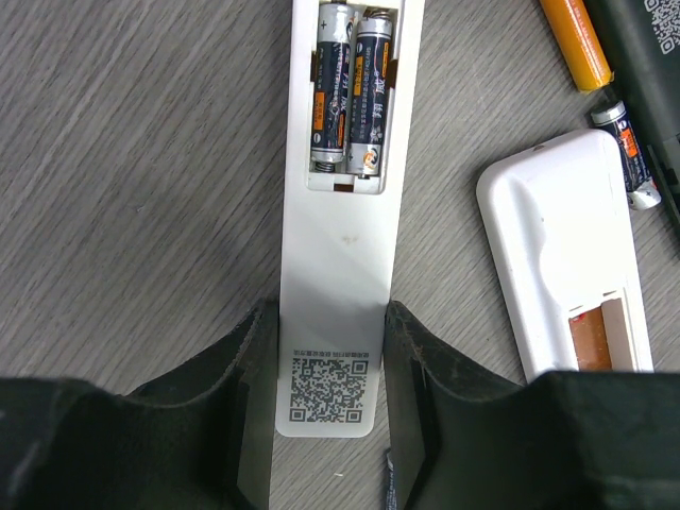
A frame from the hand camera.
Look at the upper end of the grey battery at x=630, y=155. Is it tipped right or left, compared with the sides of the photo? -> left
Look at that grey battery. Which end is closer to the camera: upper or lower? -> upper
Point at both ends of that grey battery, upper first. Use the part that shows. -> x=611, y=103 and x=648, y=208
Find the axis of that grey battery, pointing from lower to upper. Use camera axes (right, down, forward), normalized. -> x=-0.55, y=-0.76, z=-0.34
